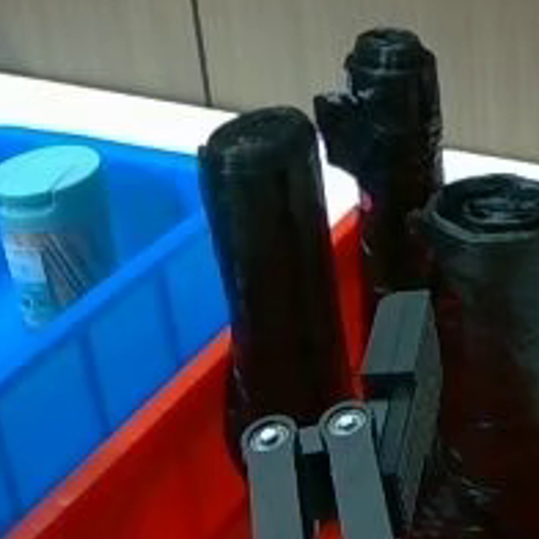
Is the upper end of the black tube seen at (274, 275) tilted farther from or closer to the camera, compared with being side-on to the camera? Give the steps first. Ends: upper (255, 110); lower (294, 450)
Axis, lower to upper (right, down, forward): (-0.13, -0.86, -0.49)
Result: closer
